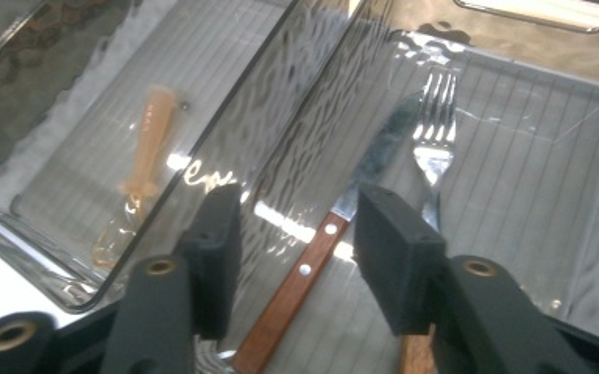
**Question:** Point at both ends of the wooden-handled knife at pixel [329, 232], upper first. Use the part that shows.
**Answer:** [417, 92] and [240, 373]

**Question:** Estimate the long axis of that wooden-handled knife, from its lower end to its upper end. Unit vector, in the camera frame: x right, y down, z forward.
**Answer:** [0.54, -0.78, 0.32]

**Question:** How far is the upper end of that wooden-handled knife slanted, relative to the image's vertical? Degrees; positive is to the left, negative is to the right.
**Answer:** -32

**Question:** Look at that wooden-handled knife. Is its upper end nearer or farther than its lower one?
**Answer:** Farther.

